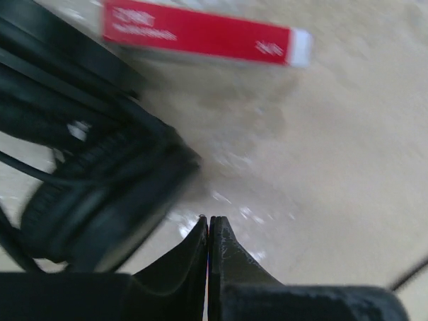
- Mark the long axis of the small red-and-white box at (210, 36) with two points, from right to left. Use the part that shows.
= (311, 51) and (102, 22)
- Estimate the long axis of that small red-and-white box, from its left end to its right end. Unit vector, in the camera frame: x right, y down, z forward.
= x=0.98, y=0.04, z=0.18
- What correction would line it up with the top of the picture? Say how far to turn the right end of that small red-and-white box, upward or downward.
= turn it up by 8°
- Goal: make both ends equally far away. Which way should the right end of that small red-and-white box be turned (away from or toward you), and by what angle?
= turn it toward me by 9°
